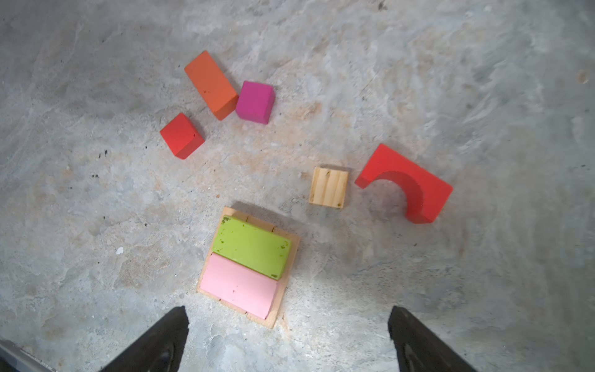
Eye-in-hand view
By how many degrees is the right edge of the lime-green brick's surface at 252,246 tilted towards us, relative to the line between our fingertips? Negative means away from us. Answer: 8
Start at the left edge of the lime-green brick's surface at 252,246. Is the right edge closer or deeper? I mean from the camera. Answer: closer
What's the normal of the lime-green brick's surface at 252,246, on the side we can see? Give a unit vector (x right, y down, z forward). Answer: [-0.09, -0.20, -0.98]
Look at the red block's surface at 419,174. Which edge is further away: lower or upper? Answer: the upper edge
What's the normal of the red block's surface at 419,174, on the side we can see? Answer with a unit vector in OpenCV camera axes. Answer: [-0.09, -0.19, -0.98]
